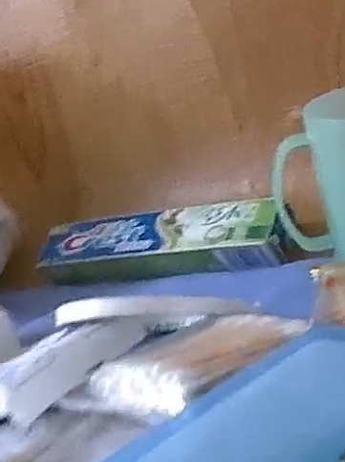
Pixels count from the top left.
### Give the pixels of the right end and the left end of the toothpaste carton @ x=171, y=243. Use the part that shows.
x=307, y=229 and x=36, y=261

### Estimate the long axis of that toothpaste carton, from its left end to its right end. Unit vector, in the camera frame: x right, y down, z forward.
(0.85, -0.10, -0.52)

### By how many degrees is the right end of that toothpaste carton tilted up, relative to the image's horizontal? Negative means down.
7

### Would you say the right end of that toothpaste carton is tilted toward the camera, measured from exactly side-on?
yes

